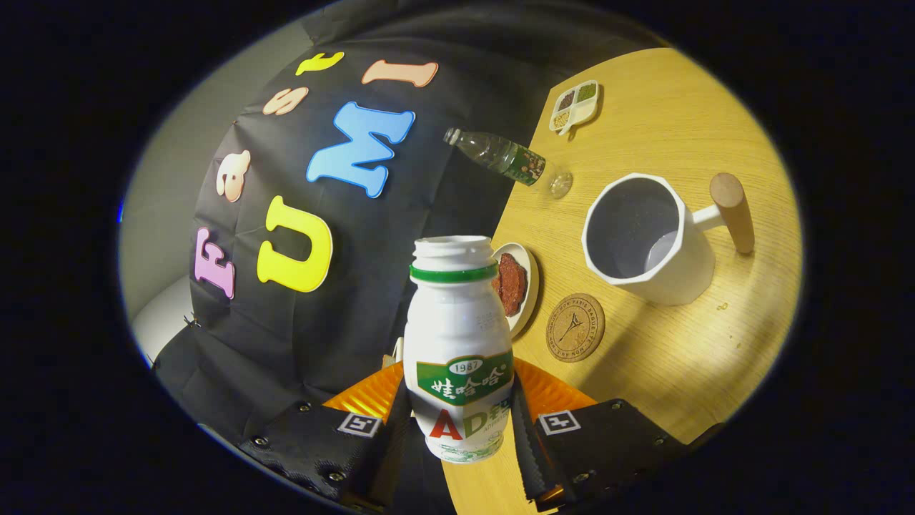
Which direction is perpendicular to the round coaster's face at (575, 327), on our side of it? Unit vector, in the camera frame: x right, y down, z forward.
[-0.91, -0.32, -0.27]
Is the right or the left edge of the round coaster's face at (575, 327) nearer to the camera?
Right
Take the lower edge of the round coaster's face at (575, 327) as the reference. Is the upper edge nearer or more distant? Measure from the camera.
More distant
